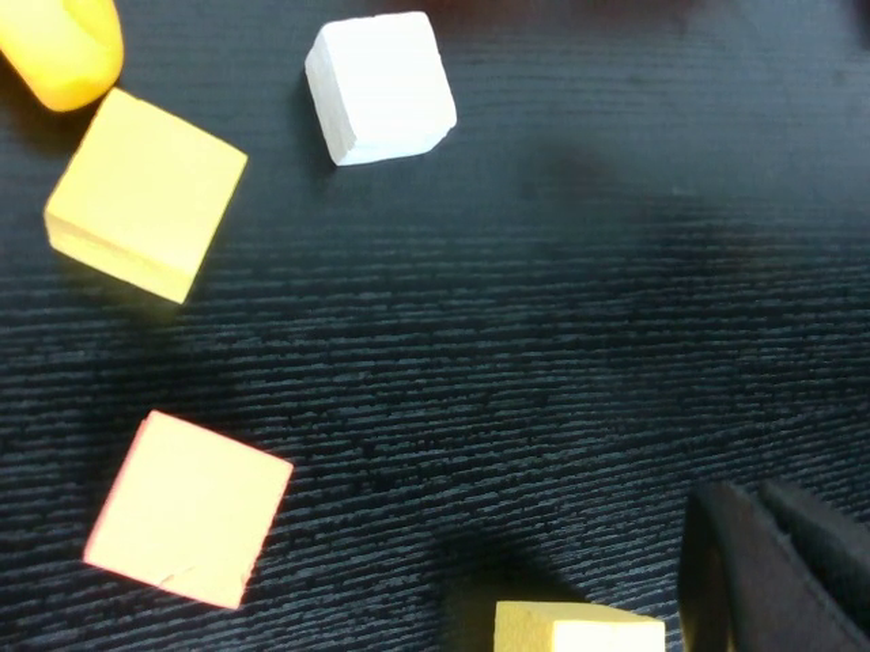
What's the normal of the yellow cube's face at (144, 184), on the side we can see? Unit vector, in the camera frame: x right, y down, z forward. x=0.36, y=-0.19, z=-0.91
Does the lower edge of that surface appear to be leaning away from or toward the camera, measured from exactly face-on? toward the camera
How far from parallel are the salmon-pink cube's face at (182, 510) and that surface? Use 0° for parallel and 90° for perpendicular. 2°
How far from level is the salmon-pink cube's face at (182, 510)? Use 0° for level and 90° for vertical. 2°
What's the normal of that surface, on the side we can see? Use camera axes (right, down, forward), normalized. x=0.35, y=-0.22, z=-0.91
